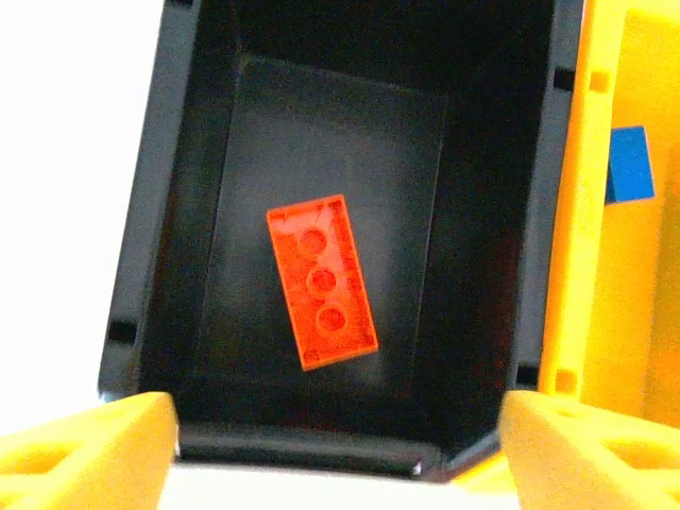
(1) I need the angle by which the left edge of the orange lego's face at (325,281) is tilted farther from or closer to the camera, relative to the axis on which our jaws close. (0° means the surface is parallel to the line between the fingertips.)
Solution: 6° closer.
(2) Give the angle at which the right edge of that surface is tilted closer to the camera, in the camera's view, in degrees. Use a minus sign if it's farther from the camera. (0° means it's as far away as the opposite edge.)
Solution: -5
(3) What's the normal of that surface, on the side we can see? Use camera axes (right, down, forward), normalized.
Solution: [0.12, -0.03, -0.99]
